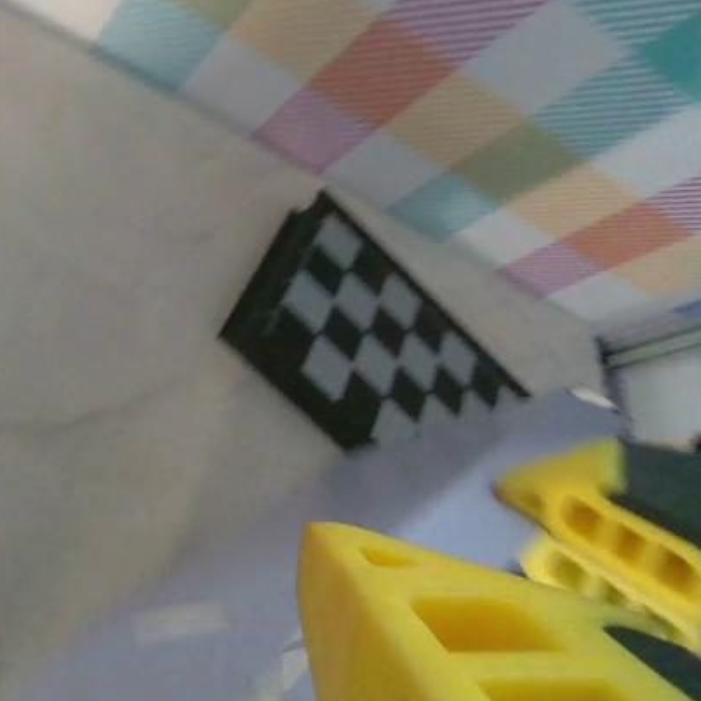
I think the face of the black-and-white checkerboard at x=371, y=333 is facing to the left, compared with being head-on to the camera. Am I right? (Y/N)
N
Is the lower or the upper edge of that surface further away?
upper
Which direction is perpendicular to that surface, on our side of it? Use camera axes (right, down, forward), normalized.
x=0.70, y=-0.31, z=-0.64
